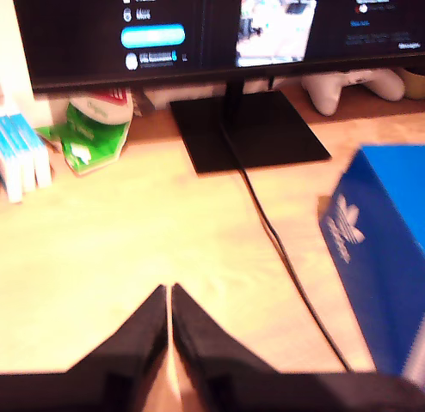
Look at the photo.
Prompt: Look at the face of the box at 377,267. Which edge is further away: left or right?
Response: The left edge

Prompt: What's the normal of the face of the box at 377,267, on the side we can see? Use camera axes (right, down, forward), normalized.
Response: [-0.99, -0.03, -0.16]

